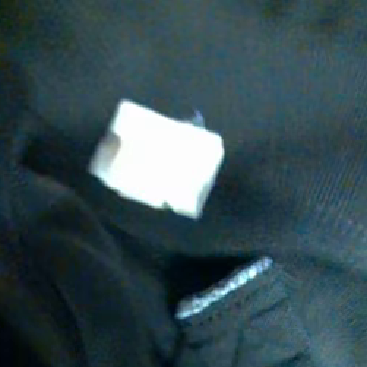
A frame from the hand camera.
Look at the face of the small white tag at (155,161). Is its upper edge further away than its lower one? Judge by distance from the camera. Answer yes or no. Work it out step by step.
Normal (right, down, forward): x=0.04, y=-0.40, z=-0.91
Result: yes
